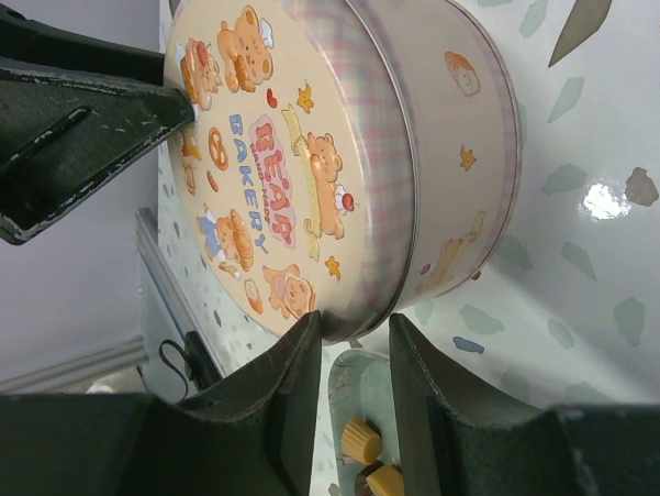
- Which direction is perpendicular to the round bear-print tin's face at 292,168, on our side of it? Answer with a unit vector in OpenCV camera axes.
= (-0.76, 0.29, -0.58)
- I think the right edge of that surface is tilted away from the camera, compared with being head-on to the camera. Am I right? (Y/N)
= N
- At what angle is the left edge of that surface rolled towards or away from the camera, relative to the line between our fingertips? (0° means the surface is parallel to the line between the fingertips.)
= away from the camera by 46 degrees
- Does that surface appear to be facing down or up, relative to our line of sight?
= down
